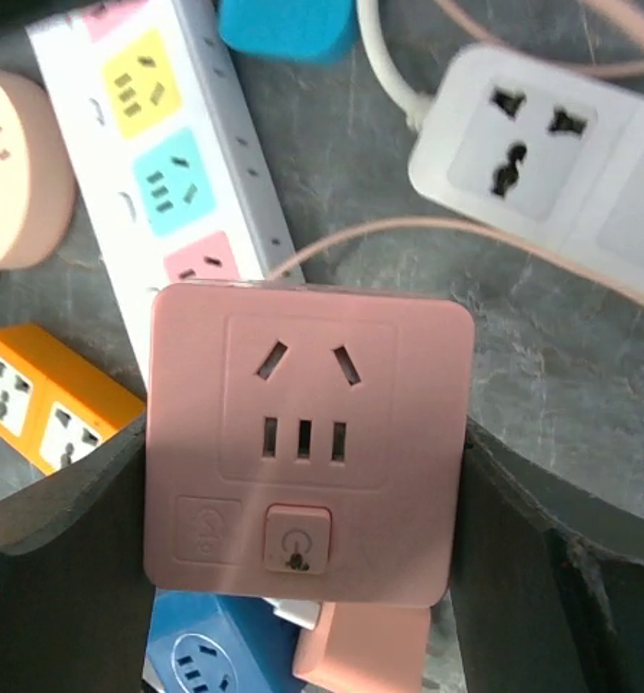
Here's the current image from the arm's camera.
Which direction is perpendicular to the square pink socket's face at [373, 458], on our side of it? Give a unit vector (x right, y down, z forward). [0.00, 0.09, -1.00]
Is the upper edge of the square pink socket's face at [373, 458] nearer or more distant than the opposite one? nearer
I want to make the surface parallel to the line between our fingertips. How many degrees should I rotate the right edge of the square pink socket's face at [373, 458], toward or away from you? turn it away from me by 1 deg
